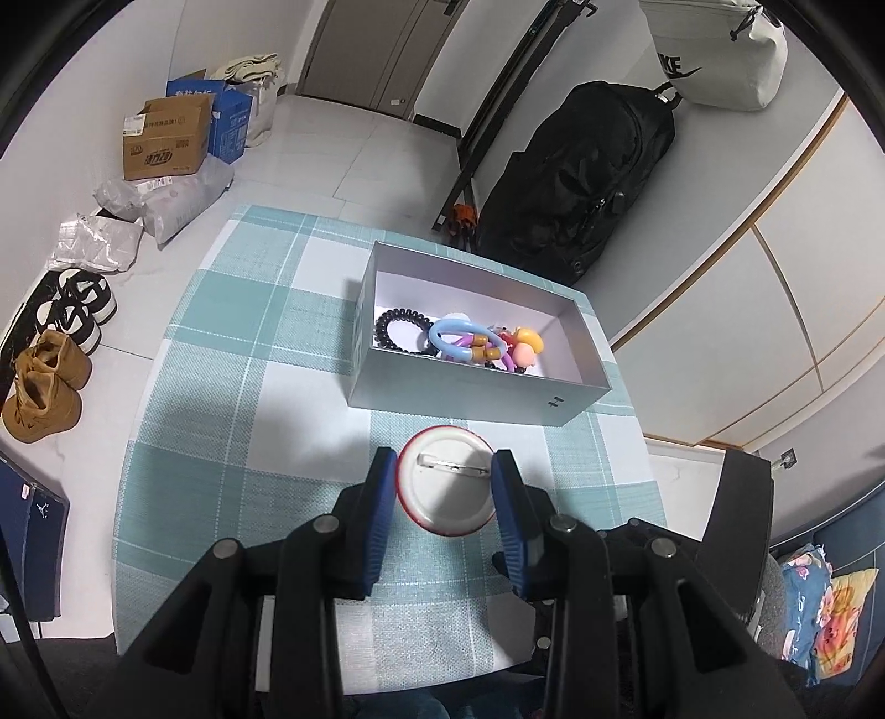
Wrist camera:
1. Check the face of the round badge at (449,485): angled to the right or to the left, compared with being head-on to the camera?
right
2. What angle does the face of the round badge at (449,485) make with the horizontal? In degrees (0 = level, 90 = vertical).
19°
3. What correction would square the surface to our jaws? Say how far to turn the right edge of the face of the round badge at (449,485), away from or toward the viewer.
turn it toward the viewer by 7°
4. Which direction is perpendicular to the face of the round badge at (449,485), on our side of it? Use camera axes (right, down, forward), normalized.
(0.13, -0.45, -0.88)
